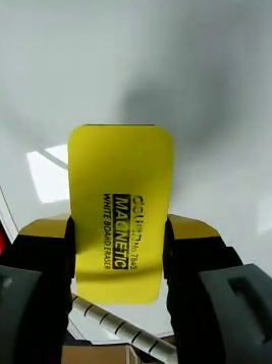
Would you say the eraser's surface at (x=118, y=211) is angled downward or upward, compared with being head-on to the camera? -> downward
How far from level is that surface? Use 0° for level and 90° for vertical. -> 6 degrees
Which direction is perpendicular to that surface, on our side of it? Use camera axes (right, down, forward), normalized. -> x=0.07, y=0.24, z=-0.97
